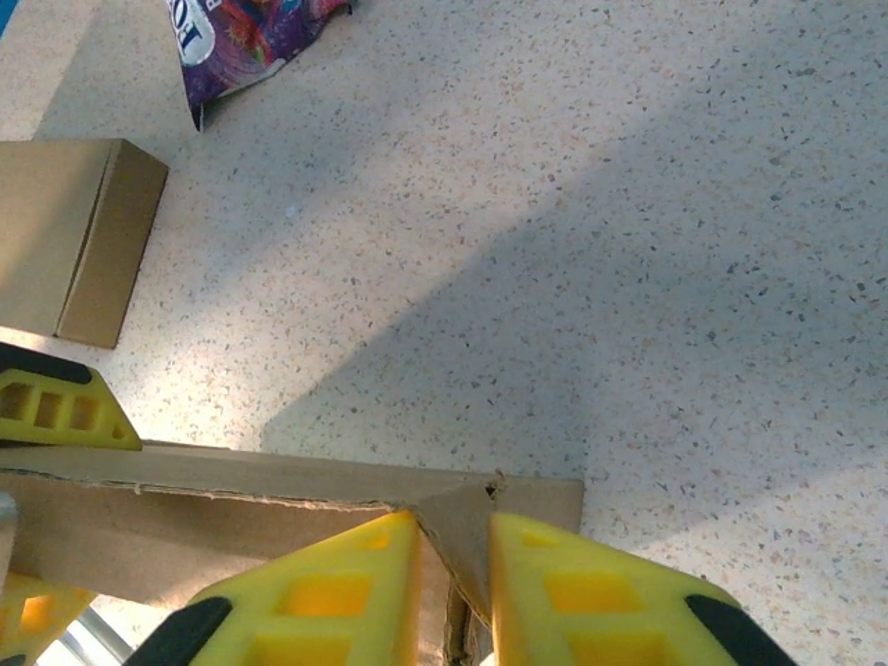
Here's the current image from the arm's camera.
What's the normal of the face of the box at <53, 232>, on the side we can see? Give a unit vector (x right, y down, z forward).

[-0.38, -0.21, -0.90]

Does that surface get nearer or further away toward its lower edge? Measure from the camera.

nearer

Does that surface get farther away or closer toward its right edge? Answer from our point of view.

closer

